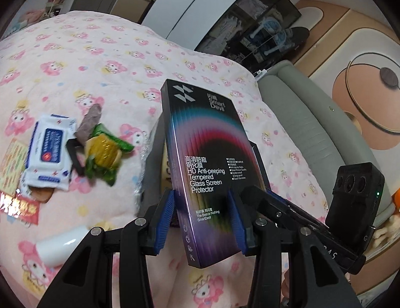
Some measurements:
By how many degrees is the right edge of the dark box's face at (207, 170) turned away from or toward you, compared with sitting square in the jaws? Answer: 29° away
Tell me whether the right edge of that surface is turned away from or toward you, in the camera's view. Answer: Away
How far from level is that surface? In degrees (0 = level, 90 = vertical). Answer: 12°
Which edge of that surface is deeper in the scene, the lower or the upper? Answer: Upper
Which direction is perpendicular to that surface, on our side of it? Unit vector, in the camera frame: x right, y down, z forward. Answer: x=0.50, y=-0.39, z=-0.77
